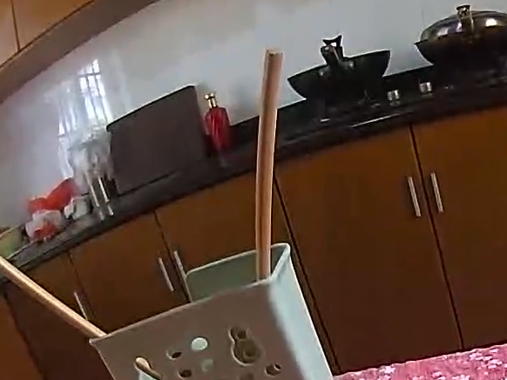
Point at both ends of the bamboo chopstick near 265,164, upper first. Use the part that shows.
275,50 and 263,279

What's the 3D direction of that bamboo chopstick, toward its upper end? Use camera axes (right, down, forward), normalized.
(-0.01, -0.87, -0.49)

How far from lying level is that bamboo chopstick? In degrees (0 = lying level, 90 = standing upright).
61°

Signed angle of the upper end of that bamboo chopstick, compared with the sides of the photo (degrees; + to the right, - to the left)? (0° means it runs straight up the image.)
3

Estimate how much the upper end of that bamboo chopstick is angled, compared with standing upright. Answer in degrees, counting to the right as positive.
18

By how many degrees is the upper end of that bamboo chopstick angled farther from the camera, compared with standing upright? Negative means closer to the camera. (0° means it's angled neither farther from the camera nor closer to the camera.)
-24

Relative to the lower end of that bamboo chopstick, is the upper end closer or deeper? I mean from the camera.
Closer

